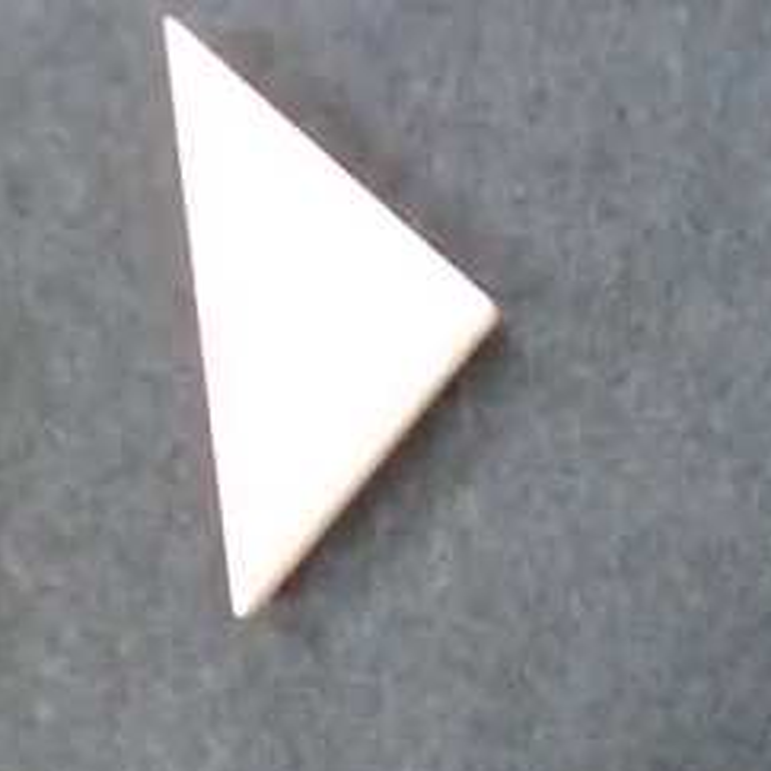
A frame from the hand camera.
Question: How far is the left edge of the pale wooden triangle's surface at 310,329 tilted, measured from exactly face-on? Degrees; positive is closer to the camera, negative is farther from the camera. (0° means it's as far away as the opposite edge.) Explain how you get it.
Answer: Normal (right, down, forward): (-0.15, -0.07, -0.99)
Result: -12

